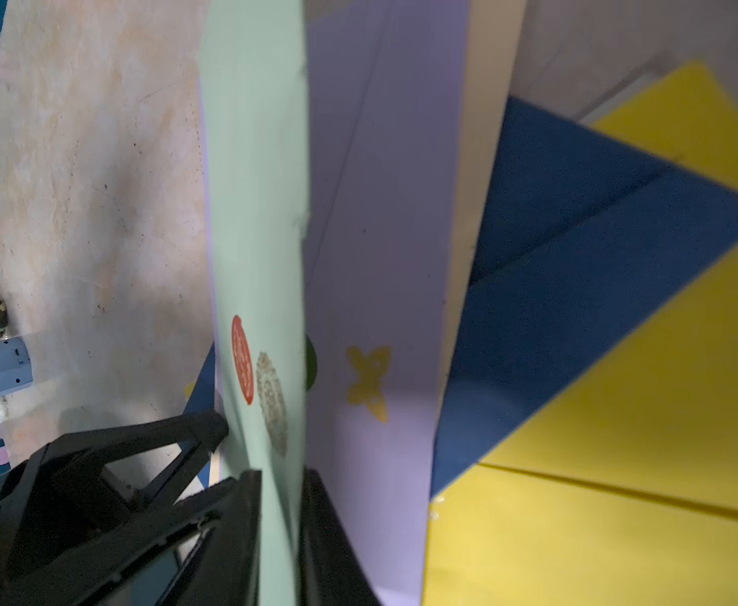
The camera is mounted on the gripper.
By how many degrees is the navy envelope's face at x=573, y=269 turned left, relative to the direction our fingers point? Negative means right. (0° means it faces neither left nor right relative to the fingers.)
43

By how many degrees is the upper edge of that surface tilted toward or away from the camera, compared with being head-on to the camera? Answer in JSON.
{"direction": "toward", "degrees": 4}

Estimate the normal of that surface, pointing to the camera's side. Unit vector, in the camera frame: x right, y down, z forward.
(-0.43, 0.14, -0.89)

